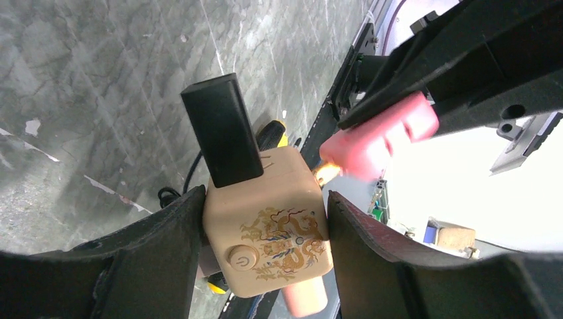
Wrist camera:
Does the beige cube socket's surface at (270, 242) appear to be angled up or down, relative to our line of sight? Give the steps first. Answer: Normal (right, down, forward): (0.07, 0.38, -0.92)
Result: down
